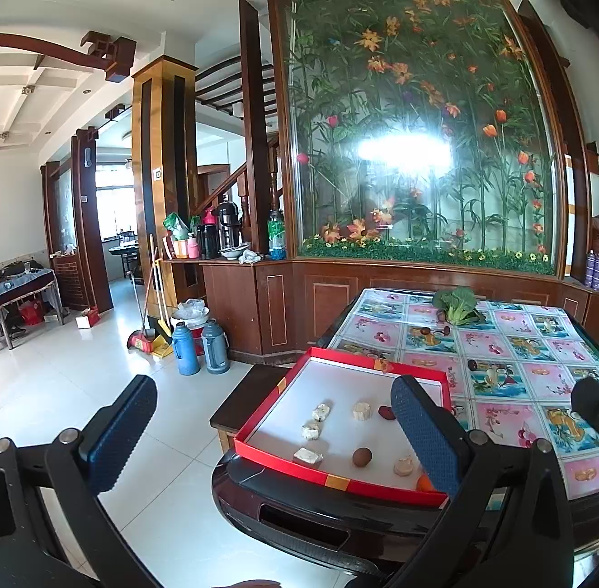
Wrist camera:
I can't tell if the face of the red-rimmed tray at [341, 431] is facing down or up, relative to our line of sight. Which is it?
up
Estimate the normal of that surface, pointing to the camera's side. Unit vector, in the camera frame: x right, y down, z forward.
[0.00, -0.95, -0.31]
